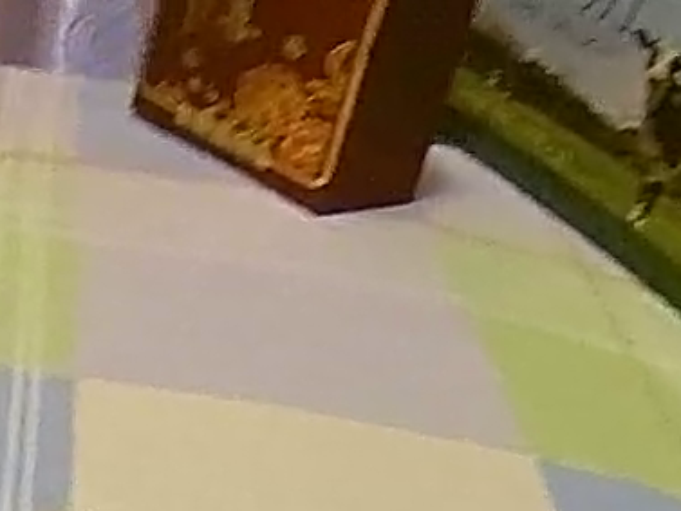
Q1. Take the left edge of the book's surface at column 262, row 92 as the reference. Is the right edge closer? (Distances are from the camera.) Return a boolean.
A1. true

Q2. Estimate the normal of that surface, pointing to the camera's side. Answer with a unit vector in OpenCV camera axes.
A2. (-0.61, 0.15, -0.77)

